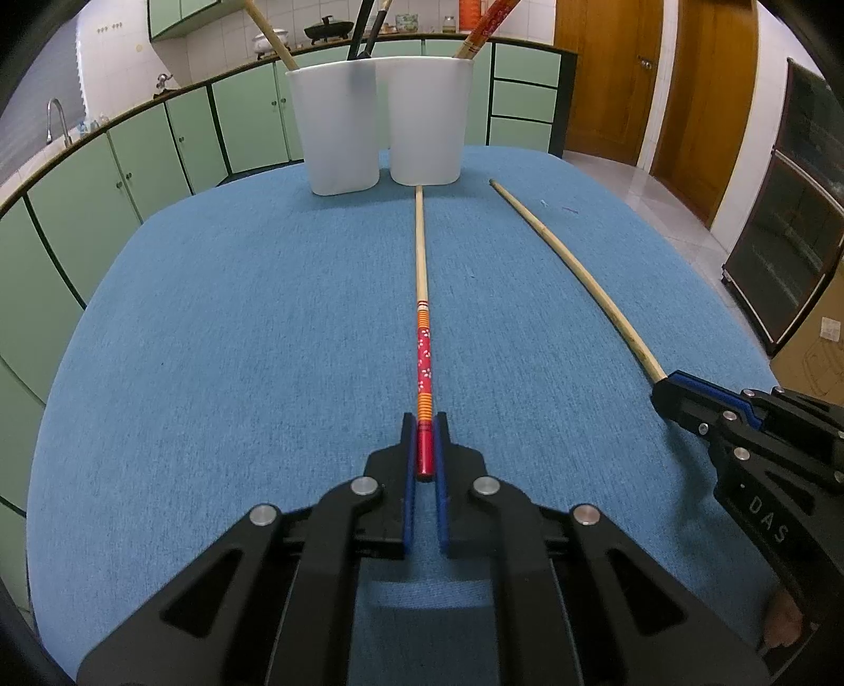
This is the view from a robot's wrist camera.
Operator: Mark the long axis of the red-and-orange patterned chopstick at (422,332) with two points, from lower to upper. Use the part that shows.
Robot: (427,479) and (418,185)
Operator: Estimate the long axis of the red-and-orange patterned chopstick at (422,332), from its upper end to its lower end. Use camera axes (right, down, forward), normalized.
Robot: [0.02, 0.78, -0.63]
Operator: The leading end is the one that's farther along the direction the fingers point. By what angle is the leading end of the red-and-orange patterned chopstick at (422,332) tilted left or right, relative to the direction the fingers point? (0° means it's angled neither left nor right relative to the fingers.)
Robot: 1 degree left
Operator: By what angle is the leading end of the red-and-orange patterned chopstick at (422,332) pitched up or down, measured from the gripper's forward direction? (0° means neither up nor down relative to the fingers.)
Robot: 36 degrees up
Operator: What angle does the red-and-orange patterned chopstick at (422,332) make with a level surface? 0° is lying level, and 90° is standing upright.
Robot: 0 degrees
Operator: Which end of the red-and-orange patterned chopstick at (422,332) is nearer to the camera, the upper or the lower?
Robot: the lower end
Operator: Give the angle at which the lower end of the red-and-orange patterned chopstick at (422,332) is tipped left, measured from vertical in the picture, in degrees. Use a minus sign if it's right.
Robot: -2
